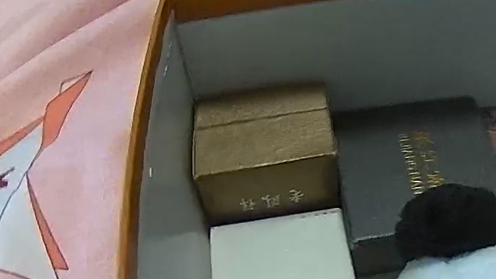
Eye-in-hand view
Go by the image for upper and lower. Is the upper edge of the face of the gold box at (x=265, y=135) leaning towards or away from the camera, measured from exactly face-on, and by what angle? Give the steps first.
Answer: Normal (right, down, forward): [-0.14, -0.64, -0.76]
Result: 40° away from the camera
